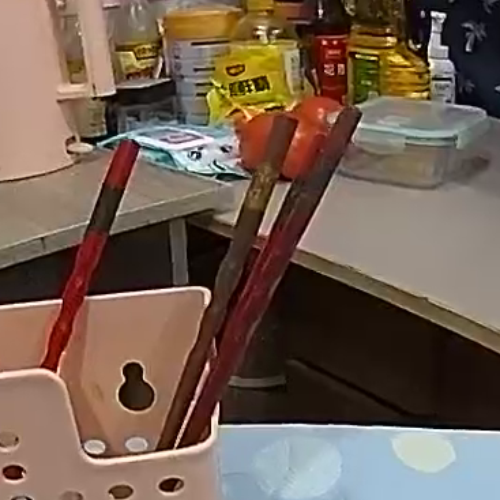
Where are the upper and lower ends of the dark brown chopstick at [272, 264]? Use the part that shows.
[351, 106] and [192, 423]
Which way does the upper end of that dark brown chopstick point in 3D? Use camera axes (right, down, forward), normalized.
x=0.44, y=-0.90, z=-0.07
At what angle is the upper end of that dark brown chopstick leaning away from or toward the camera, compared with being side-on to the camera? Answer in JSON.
{"direction": "toward", "degrees": 4}
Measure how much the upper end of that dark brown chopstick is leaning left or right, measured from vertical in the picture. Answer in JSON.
{"direction": "right", "degrees": 27}
